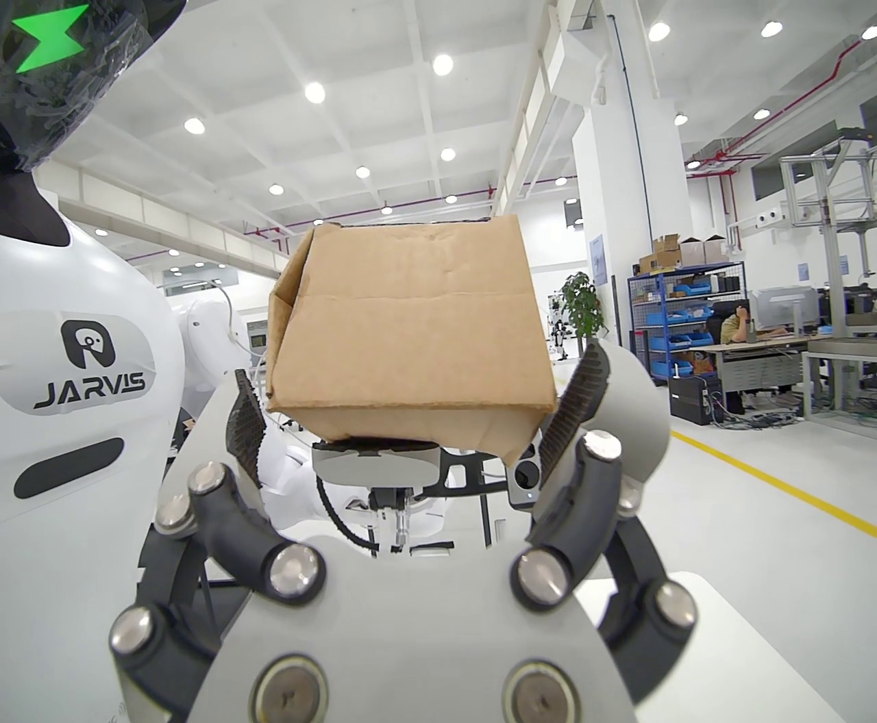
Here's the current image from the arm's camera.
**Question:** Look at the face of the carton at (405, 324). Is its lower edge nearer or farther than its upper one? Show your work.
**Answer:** Normal (right, down, forward): [-0.04, -0.45, -0.89]
Result: Nearer.

